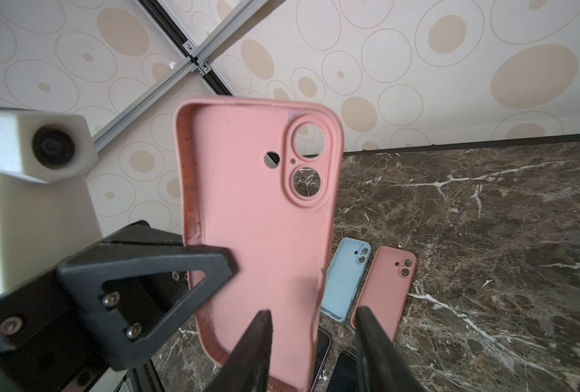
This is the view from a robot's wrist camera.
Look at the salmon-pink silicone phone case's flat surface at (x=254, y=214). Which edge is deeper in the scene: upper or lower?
Lower
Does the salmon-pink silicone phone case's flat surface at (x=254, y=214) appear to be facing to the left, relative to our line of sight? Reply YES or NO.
YES
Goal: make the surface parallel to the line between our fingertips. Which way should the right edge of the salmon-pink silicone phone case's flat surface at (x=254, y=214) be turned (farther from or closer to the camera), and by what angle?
Turn it farther from the camera by 19 deg
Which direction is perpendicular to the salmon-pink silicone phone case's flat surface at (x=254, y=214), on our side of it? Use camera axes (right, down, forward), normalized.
[-0.41, 0.27, -0.87]
